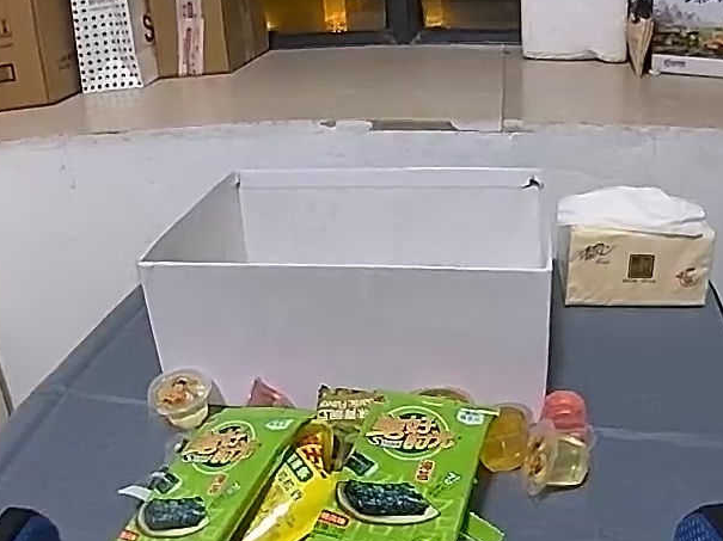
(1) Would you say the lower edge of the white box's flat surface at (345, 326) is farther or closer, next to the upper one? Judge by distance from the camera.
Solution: farther
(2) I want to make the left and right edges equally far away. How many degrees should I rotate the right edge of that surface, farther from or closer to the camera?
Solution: turn it farther from the camera by 14 degrees
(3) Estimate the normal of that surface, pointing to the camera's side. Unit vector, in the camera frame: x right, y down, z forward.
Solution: (-0.19, 0.45, -0.87)
